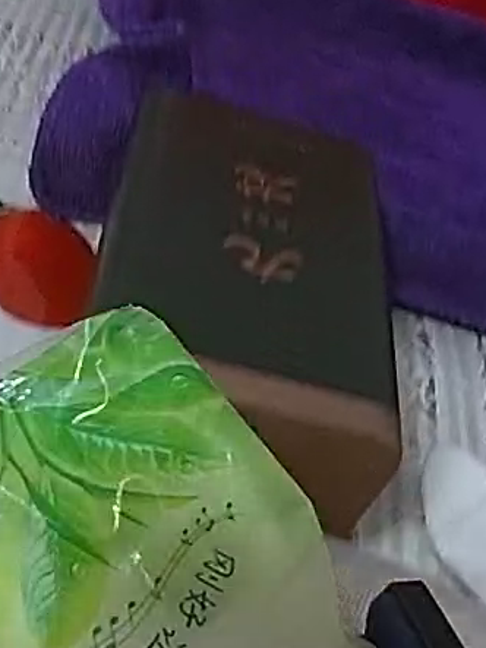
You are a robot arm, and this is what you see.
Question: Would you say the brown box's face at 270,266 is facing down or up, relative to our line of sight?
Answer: Up.

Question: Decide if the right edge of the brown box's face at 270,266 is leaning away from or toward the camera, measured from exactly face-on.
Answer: Away from the camera.

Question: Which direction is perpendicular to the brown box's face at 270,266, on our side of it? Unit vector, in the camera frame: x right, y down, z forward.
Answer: [0.29, -0.66, -0.69]

